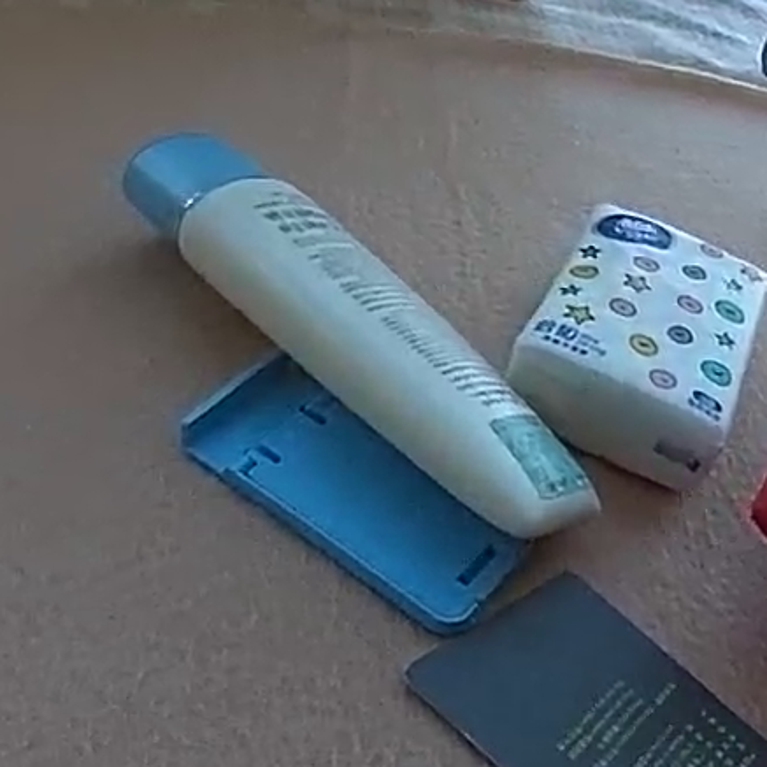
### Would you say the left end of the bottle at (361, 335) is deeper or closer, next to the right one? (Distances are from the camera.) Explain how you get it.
Ends: left (142, 146); right (572, 534)
Axis, right to left (right, down, forward): (-0.66, -0.62, 0.43)
Result: deeper

